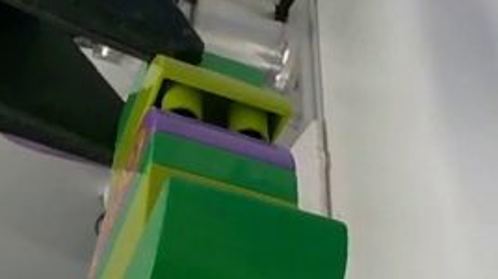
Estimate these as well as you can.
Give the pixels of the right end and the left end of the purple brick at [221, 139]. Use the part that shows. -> [297, 162] and [145, 116]
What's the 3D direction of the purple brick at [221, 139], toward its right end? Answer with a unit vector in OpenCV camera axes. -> (0.95, 0.29, 0.12)
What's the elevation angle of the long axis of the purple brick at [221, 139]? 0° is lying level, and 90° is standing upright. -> 77°
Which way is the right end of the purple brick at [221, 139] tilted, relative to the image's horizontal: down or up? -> down
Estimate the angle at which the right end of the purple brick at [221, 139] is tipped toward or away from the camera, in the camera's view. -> 5° away from the camera
